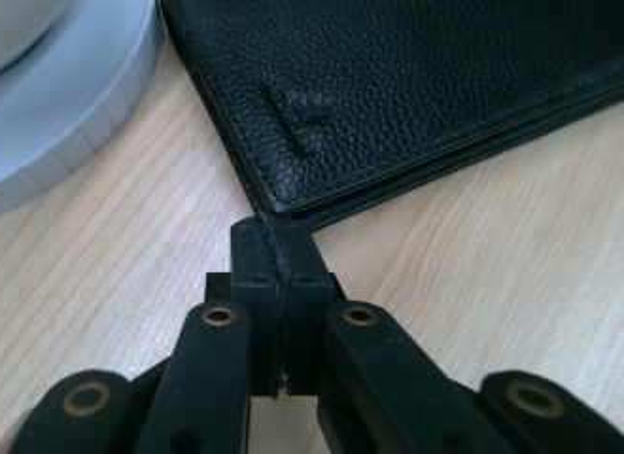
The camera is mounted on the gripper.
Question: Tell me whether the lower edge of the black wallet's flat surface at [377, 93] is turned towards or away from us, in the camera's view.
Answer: towards us

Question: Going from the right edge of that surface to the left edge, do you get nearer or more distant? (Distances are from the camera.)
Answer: nearer

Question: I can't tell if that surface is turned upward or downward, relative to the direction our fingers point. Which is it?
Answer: upward

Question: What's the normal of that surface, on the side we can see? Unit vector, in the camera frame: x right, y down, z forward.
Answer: [0.17, -0.32, -0.93]

